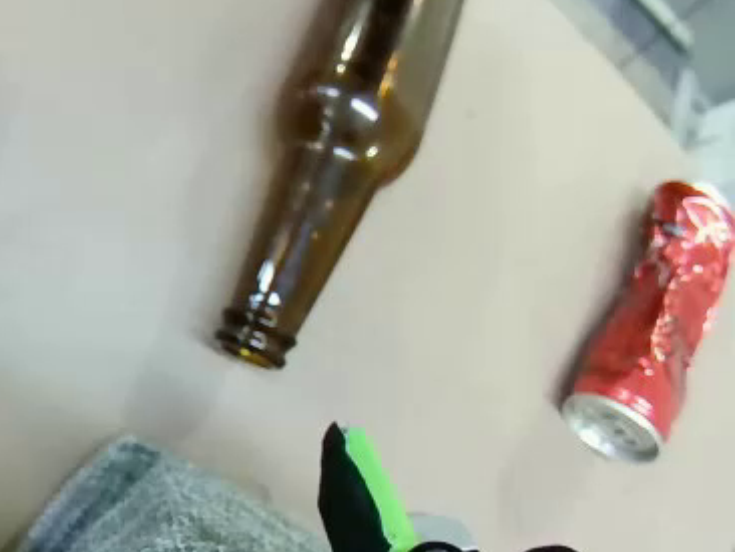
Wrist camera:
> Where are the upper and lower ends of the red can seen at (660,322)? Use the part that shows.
(709,188) and (599,450)
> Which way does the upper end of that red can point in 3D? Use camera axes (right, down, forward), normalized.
[0.53, -0.76, 0.37]
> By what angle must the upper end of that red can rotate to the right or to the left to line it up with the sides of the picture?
Turn it to the left by 23 deg.
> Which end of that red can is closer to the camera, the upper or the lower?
The lower end.
